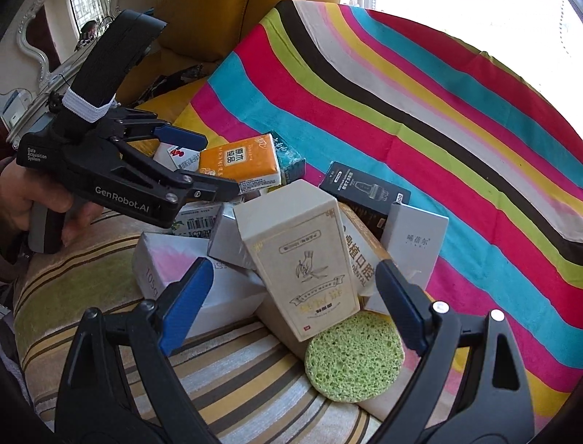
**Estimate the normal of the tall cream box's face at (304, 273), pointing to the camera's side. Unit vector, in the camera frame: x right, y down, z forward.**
x=0.30, y=0.36, z=-0.88

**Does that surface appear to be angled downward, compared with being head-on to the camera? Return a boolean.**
true

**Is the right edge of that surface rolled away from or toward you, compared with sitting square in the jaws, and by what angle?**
18 degrees away

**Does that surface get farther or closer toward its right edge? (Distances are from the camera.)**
farther

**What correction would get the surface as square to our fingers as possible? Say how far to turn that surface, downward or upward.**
turn it 1 degree up

